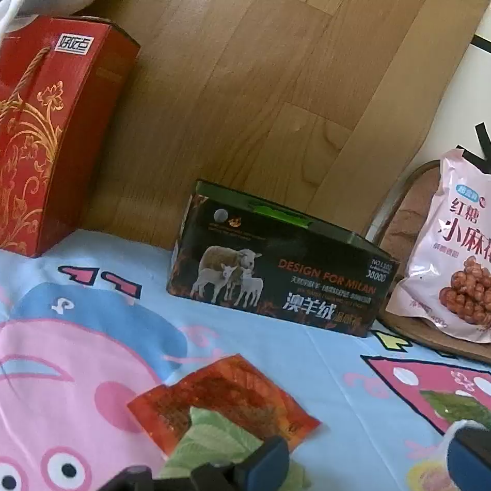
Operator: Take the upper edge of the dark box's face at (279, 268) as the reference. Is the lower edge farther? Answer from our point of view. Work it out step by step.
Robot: Normal (right, down, forward): x=0.14, y=0.27, z=-0.95
Result: Yes.
